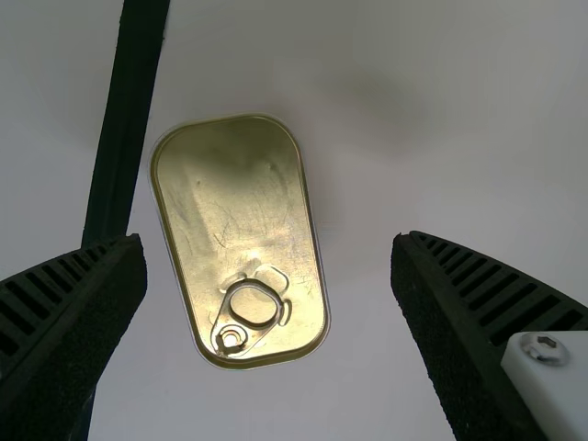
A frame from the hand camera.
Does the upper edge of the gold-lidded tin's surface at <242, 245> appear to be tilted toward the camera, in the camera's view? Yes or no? yes
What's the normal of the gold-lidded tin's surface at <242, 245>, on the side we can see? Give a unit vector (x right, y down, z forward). x=0.05, y=0.26, z=-0.97
